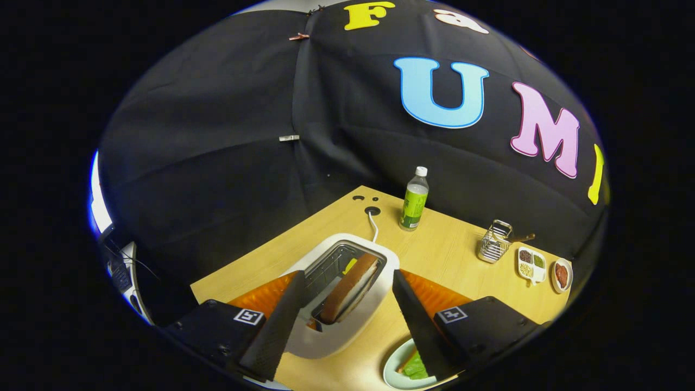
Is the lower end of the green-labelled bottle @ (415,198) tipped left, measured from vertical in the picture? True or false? true
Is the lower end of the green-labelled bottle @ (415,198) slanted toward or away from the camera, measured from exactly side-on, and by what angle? 21 degrees away from the camera
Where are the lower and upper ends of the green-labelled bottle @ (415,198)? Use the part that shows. (407,230) and (421,166)
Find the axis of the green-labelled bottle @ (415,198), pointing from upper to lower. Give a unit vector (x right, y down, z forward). [-0.04, 0.93, 0.36]
